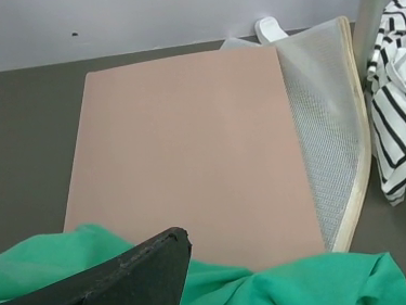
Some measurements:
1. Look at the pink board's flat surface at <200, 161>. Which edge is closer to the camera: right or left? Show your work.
Normal (right, down, forward): (-0.19, -0.59, -0.79)
Result: The right edge
